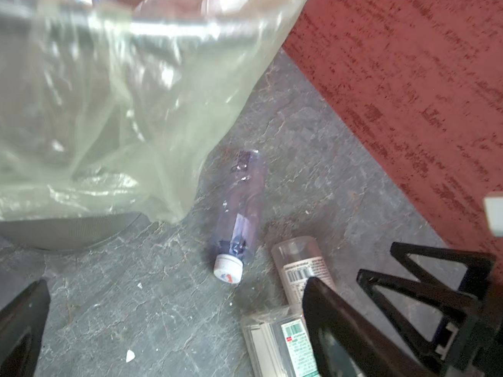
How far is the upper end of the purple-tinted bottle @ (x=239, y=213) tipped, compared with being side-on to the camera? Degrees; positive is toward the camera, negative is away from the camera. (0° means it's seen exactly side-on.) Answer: -29
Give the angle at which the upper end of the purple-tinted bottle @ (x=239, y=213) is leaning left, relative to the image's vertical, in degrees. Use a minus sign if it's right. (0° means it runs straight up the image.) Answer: -12
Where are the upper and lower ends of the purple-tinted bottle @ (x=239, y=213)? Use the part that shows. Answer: (x=252, y=149) and (x=224, y=281)
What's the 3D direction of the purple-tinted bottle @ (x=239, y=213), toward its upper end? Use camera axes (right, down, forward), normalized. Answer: x=0.18, y=-0.82, z=0.54
